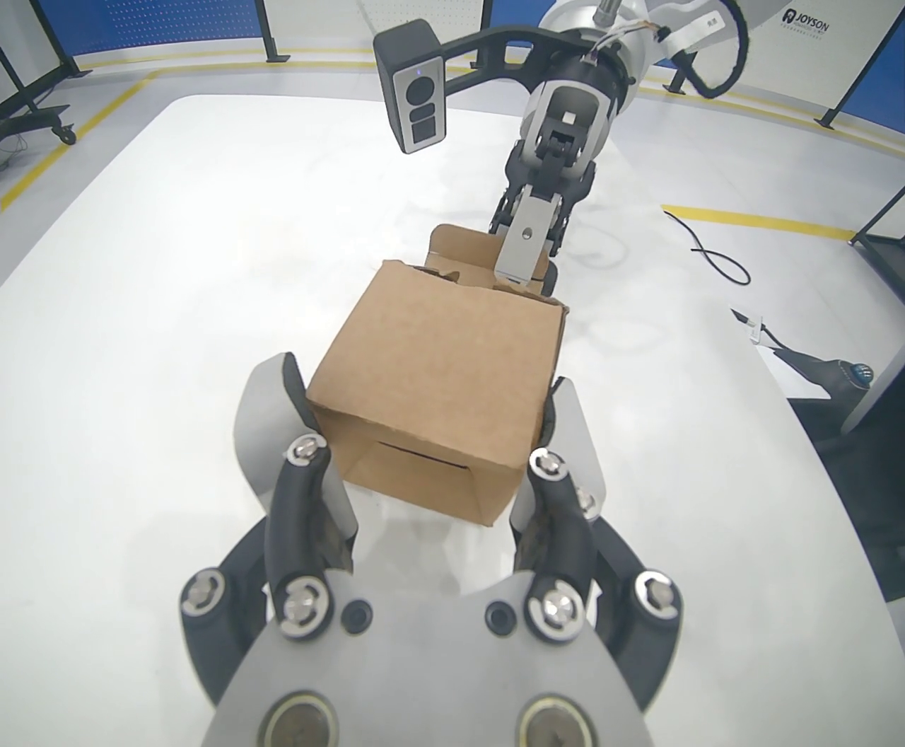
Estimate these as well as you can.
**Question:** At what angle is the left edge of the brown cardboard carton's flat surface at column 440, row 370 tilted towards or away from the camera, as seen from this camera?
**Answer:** 6 deg towards the camera

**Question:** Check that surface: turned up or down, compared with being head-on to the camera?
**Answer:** up

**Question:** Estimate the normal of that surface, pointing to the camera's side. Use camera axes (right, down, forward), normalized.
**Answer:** x=0.12, y=-0.56, z=-0.82

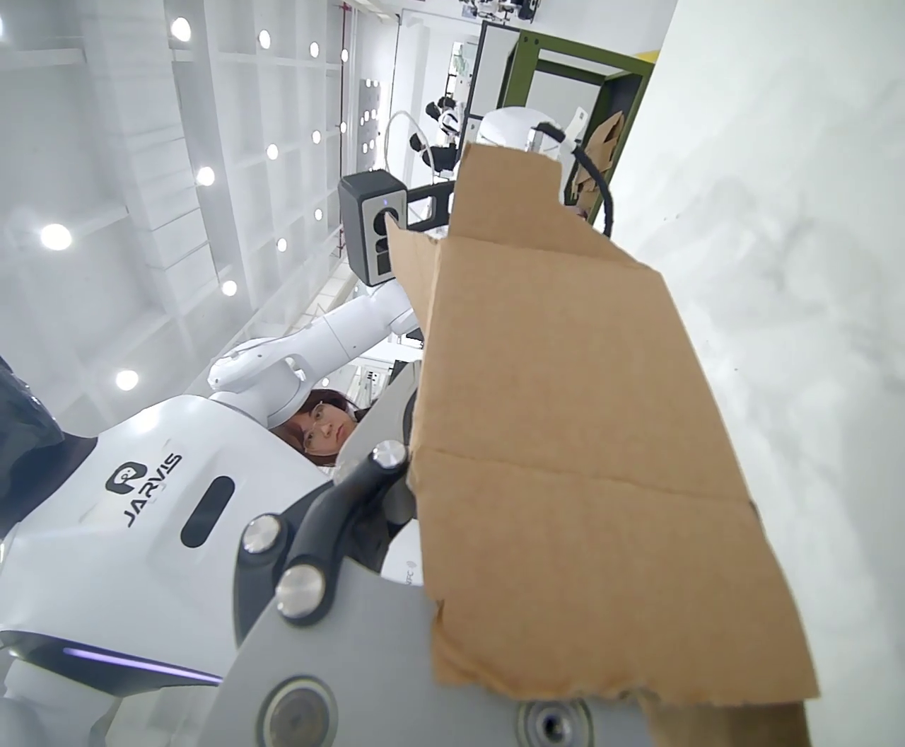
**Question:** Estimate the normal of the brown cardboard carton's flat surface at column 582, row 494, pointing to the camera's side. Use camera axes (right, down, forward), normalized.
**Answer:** x=0.06, y=-0.59, z=-0.81

